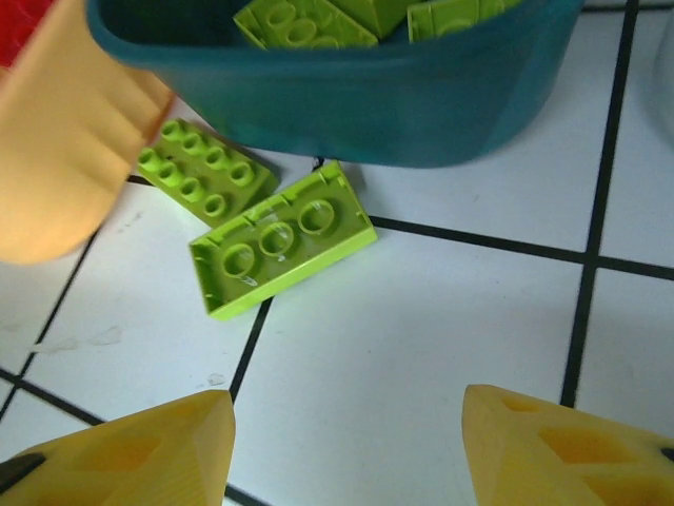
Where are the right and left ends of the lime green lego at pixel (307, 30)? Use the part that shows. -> (378, 35) and (234, 26)
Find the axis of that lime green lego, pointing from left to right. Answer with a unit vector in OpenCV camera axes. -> [0.86, 0.28, -0.43]
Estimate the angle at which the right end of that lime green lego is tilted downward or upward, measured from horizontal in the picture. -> Down by 4 degrees
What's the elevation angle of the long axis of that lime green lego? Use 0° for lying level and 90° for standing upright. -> 1 degree
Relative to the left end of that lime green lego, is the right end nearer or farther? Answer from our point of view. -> Nearer
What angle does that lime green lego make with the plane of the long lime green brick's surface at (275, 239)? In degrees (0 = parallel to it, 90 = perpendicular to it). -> 2 degrees
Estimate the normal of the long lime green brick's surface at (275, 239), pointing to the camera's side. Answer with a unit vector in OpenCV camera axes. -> [-0.29, -0.32, -0.90]
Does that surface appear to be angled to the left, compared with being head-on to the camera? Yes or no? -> Yes
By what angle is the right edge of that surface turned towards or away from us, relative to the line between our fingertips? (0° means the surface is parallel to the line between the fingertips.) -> Towards by 16 degrees
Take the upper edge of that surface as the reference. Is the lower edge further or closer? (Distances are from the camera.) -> Closer
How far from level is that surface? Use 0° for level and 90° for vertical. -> 2 degrees
